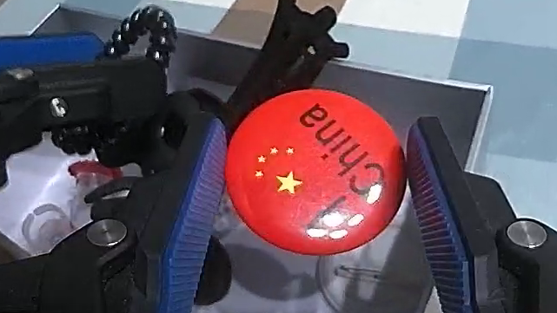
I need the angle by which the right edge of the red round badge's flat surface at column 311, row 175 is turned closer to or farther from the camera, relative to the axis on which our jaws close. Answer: 1° farther.
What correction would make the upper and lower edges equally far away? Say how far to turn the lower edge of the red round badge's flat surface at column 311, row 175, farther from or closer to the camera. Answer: Turn it 20° farther from the camera.
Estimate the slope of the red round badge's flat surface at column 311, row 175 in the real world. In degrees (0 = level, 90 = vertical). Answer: 17°.
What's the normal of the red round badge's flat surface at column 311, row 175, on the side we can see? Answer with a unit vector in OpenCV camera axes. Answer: x=-0.04, y=-0.37, z=-0.93
